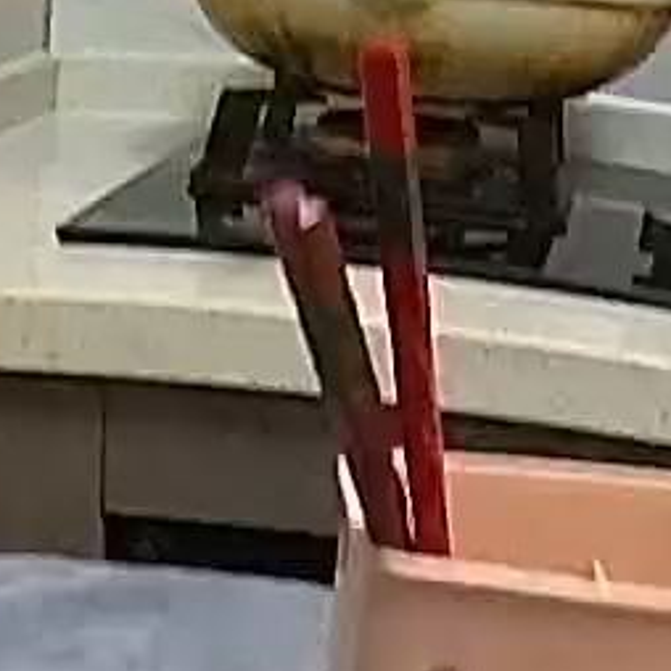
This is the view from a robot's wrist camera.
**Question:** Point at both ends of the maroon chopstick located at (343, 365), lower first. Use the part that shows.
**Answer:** (400, 554) and (286, 178)

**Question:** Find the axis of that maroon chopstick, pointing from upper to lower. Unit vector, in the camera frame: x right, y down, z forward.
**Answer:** x=0.25, y=0.83, z=0.50

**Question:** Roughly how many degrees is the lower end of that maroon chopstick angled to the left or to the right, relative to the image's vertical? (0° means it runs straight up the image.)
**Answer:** 17° right

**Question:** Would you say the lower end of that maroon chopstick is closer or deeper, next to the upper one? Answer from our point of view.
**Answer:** Deeper

